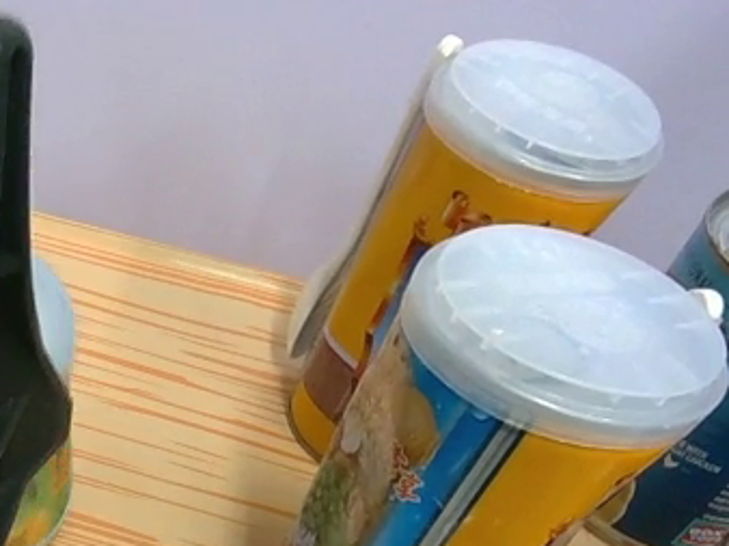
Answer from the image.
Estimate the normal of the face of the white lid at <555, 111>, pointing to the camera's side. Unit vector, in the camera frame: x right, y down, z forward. [0.38, -0.70, -0.60]
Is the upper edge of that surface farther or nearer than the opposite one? farther
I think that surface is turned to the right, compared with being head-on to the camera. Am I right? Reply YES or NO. YES
